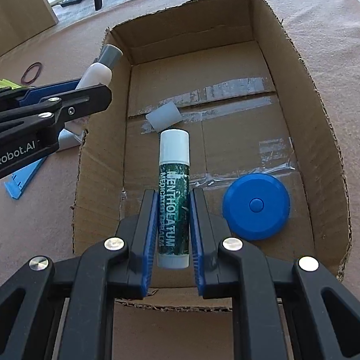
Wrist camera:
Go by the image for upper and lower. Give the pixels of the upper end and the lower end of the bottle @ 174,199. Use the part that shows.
174,129 and 173,268
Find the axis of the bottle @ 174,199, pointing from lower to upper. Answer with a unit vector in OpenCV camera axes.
x=0.00, y=-0.98, z=0.18
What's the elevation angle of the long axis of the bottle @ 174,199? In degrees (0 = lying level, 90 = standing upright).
8°
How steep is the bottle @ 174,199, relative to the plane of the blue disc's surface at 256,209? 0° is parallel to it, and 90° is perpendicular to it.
7°
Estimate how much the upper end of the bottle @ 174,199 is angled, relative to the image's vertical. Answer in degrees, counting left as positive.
-1
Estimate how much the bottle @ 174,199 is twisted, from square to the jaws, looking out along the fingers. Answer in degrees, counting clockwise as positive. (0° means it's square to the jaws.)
1
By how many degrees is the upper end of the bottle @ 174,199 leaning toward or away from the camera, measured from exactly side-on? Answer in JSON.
{"direction": "away", "degrees": 6}
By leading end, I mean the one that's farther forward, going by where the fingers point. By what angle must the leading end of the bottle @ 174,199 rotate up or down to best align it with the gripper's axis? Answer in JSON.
{"turn": "down", "degrees": 54}
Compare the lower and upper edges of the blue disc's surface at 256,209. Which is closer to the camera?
the lower edge
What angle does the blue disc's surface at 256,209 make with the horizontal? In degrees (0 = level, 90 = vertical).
2°
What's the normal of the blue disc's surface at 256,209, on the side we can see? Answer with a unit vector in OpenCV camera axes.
x=-0.27, y=-0.29, z=-0.92
